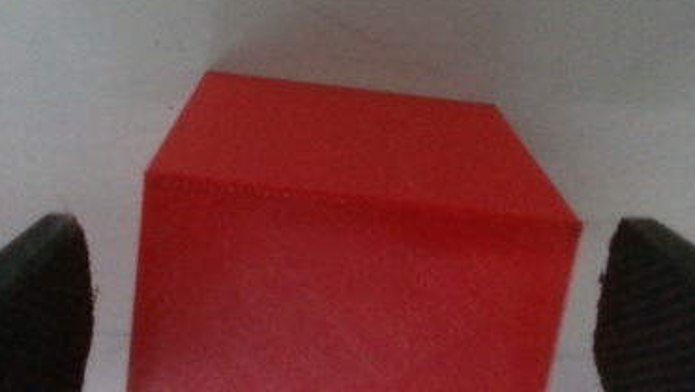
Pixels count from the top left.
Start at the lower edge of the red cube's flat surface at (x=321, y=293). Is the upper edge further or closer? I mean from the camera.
closer
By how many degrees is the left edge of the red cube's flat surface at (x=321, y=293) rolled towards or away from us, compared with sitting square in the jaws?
0 degrees
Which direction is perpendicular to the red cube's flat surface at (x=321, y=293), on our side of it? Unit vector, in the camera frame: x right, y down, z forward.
[0.06, 0.36, -0.93]
